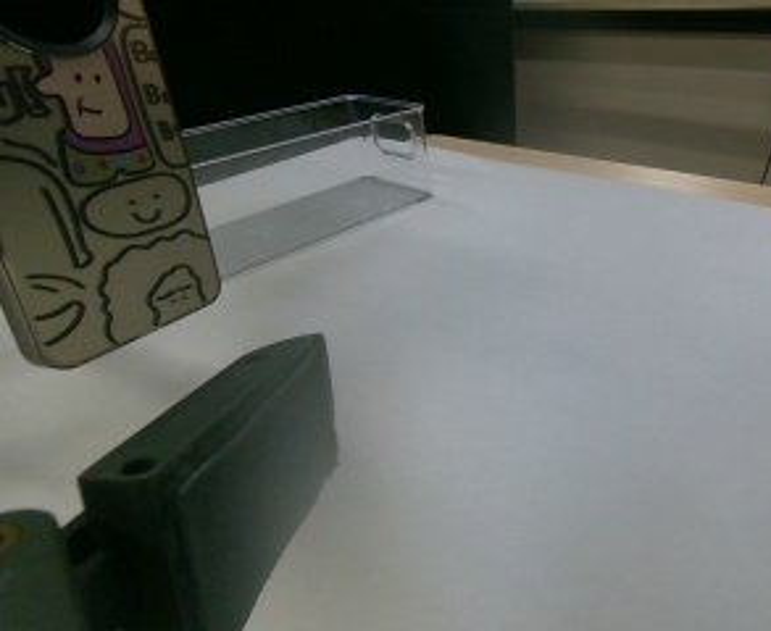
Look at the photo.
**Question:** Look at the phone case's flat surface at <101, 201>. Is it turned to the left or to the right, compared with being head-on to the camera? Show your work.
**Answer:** Normal (right, down, forward): [0.72, 0.14, -0.68]
Result: Right.

